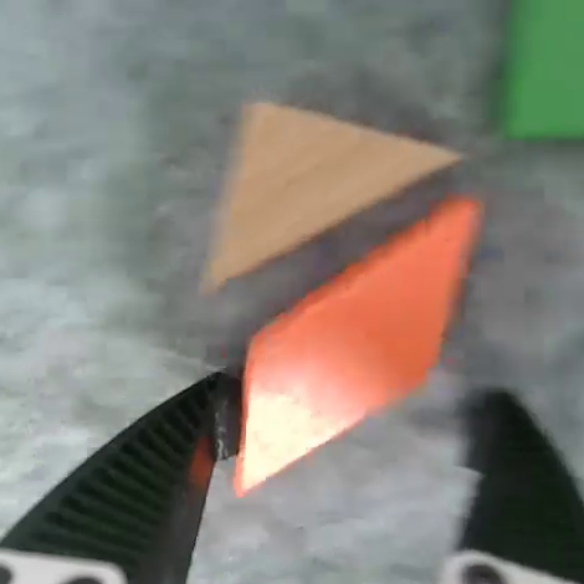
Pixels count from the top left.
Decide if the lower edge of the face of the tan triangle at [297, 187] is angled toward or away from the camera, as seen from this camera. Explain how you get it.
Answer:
Normal (right, down, forward): [-0.12, 0.41, -0.90]
Result: Away
